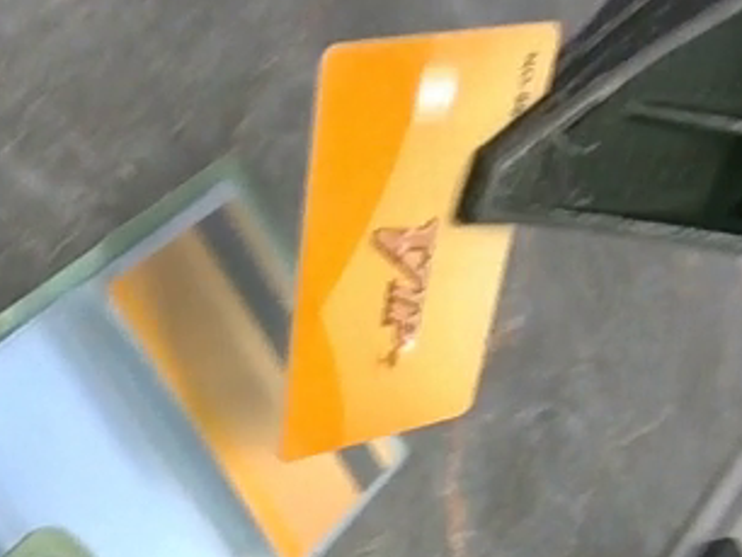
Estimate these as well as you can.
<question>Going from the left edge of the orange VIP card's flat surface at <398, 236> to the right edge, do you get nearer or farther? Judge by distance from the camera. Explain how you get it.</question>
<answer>Normal (right, down, forward): x=0.56, y=0.38, z=-0.74
Result: farther</answer>
